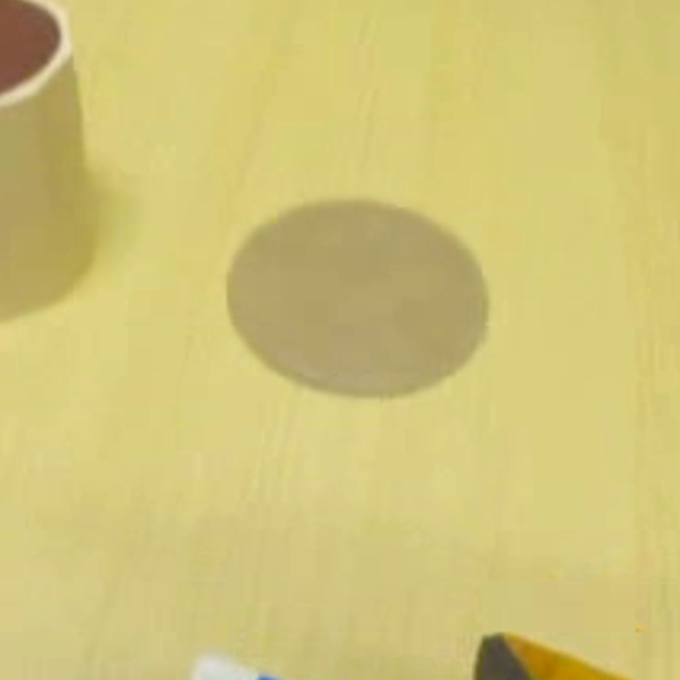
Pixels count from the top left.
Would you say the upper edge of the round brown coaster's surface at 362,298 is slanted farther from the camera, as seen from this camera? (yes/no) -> yes
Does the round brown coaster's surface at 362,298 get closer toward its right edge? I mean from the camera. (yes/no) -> no
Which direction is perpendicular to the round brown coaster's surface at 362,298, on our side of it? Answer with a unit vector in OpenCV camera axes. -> [0.12, -0.60, -0.79]
